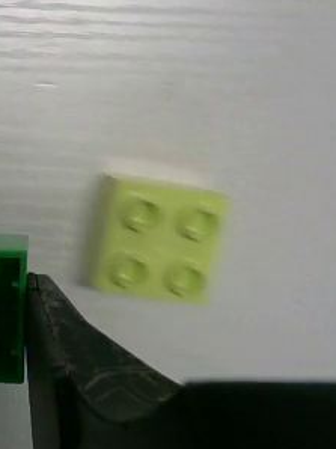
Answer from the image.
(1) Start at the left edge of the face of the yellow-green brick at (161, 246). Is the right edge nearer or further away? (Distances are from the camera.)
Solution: Further away.
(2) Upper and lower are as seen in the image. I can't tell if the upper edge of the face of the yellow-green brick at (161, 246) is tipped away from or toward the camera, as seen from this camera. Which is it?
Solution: Toward.
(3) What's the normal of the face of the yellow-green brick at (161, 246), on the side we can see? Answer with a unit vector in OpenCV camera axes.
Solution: x=0.34, y=0.20, z=-0.92
